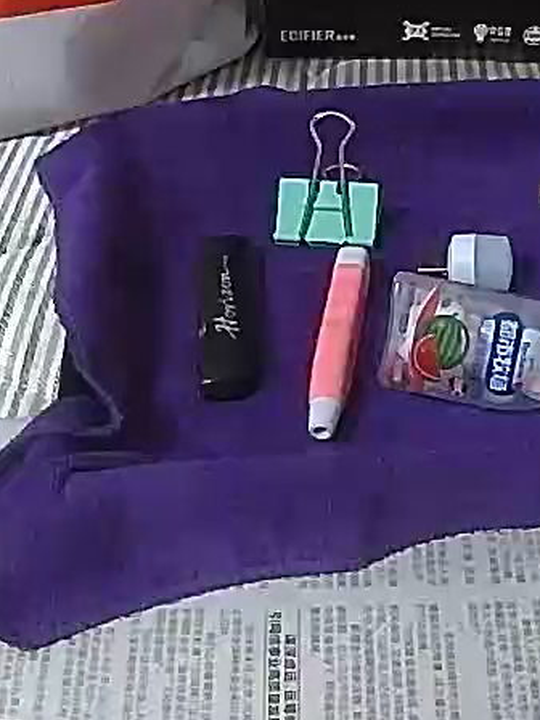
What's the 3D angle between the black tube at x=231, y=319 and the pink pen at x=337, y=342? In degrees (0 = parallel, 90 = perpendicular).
12 degrees

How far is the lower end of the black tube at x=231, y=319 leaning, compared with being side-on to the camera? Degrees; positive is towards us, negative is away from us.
46

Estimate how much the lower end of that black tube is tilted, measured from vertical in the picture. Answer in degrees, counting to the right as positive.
-1

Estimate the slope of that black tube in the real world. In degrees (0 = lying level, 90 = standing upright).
2 degrees

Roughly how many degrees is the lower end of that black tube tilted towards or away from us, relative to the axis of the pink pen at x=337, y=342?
5 degrees towards

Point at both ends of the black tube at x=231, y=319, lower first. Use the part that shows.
x=231, y=401 and x=233, y=237

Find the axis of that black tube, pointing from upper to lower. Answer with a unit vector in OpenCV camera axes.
(0.02, 0.72, -0.69)

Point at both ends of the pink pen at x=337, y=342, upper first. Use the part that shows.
x=356, y=246 and x=320, y=438

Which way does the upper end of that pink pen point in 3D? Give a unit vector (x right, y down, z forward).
(0.18, -0.76, 0.63)

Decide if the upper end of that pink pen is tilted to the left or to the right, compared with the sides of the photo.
right

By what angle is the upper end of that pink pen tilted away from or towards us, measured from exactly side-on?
41 degrees away

